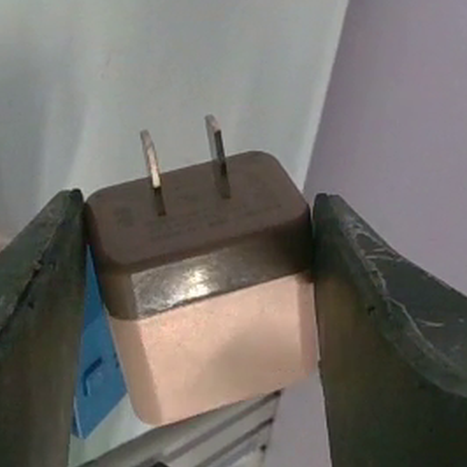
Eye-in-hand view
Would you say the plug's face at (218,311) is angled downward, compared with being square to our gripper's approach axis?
No.
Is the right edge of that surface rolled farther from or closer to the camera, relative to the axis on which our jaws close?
Farther.
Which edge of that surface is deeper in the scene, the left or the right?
Right.
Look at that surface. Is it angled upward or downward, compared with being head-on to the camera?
Down.
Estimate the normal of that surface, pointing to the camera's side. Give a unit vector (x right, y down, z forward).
(0.26, 0.57, -0.78)
